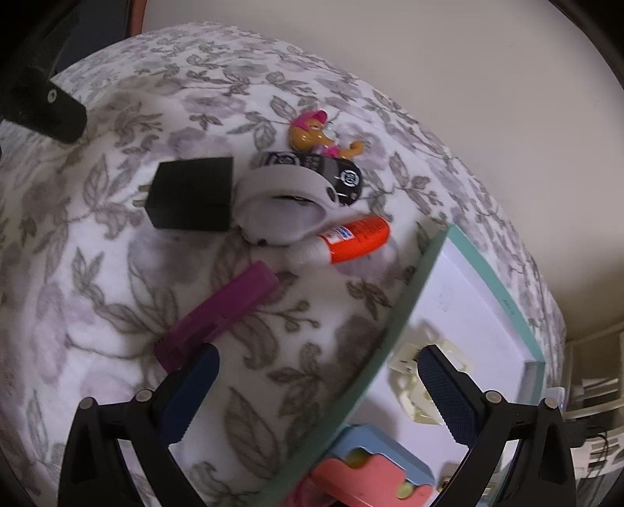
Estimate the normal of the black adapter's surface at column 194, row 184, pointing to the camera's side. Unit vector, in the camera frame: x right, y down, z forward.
[0.23, -0.42, -0.88]
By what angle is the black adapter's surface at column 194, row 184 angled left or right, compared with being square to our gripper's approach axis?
Right by 17 degrees
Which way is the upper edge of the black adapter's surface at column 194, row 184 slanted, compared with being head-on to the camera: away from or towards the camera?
Away from the camera
